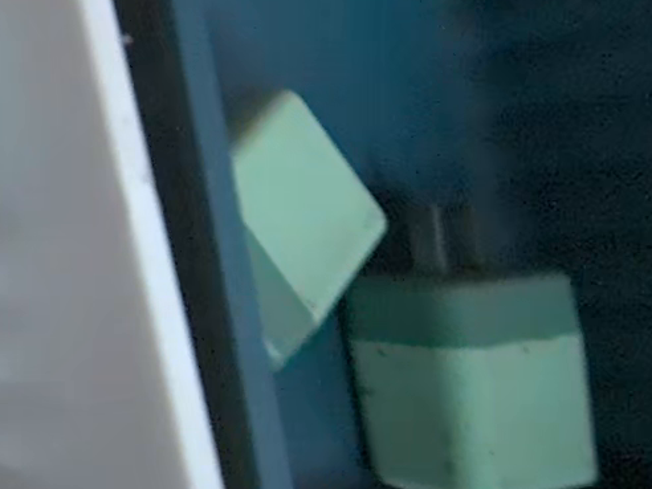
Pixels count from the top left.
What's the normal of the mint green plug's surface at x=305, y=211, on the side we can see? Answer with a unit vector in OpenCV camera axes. [0.77, -0.06, -0.63]
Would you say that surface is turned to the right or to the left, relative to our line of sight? to the right
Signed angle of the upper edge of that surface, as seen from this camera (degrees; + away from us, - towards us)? 7
